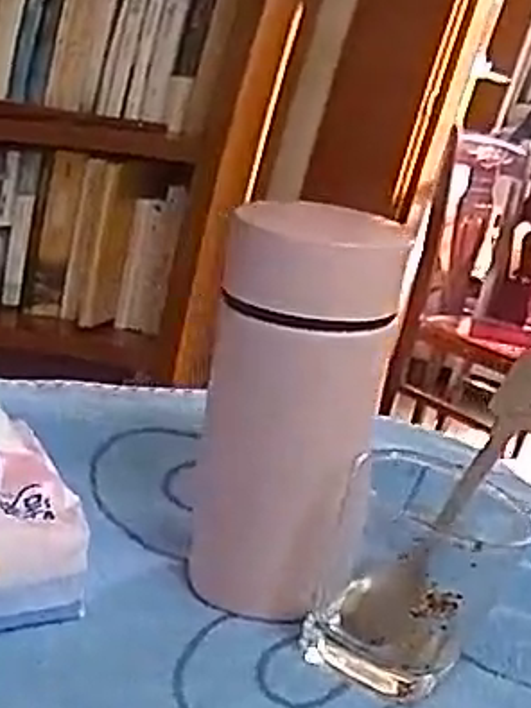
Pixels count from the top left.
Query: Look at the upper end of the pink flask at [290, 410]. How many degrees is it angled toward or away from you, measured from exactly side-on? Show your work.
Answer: Ends: upper [337, 206]; lower [249, 617]
Axis, lower to upper (right, down, forward): [0.17, -0.94, -0.31]
Result: toward by 22 degrees
